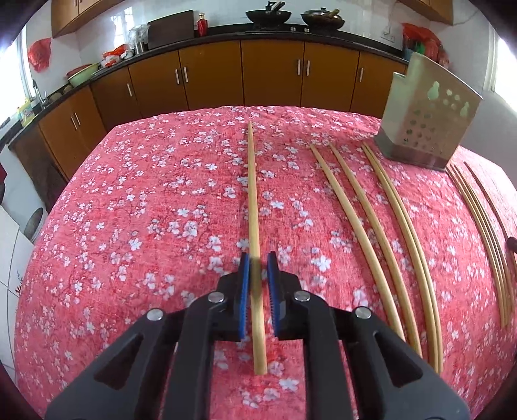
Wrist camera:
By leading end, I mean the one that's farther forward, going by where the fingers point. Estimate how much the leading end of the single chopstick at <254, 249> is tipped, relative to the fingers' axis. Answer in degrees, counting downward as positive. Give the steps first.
Ends: upper <250, 121>; lower <260, 375>
Axis, lower to upper (right, down, forward): (-0.05, -0.78, 0.62)
Fingers: (-0.01, -0.26, 0.97)
Result: -36

